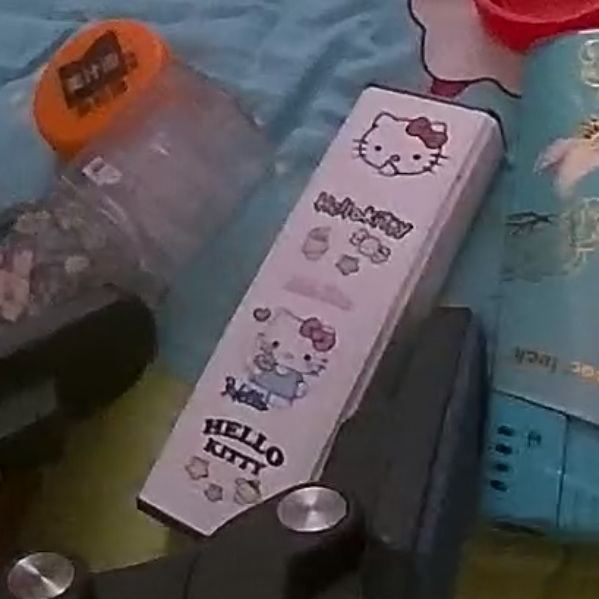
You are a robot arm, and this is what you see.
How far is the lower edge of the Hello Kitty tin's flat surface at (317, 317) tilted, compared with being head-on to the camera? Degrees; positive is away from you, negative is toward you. -26
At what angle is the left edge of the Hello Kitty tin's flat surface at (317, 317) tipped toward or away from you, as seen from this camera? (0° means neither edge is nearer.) 20 degrees away
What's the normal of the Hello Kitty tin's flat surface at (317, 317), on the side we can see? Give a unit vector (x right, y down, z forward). (-0.32, -0.43, -0.84)
